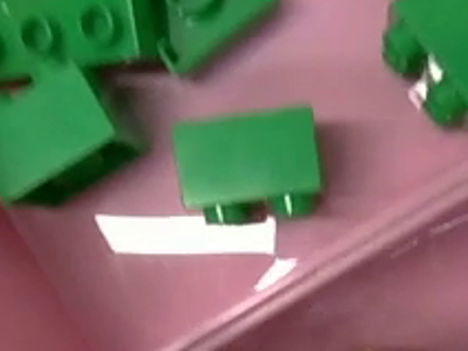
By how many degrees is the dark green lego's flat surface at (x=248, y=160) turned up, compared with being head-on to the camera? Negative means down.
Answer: 7
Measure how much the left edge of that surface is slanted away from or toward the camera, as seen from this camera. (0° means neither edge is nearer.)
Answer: Away by 9°
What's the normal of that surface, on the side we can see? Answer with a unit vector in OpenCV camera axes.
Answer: (-0.16, -0.10, -0.98)
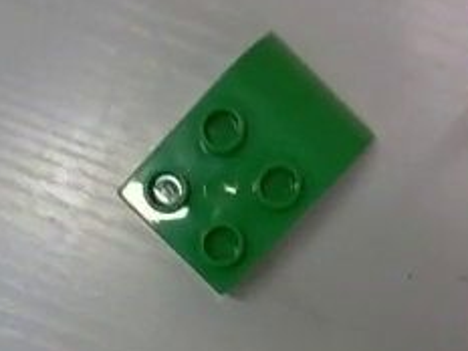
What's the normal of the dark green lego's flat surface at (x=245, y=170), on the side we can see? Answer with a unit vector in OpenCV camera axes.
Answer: (0.03, -0.09, -1.00)
